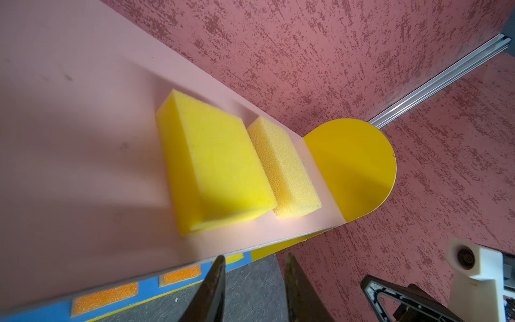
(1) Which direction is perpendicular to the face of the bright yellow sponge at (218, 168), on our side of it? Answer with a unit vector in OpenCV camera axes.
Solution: x=0.72, y=-0.50, z=-0.49
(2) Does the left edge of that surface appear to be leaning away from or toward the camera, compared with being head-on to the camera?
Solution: toward
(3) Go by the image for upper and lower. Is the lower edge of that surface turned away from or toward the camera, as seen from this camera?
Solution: toward
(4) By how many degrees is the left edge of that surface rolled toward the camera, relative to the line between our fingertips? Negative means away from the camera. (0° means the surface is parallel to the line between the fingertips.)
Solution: 45
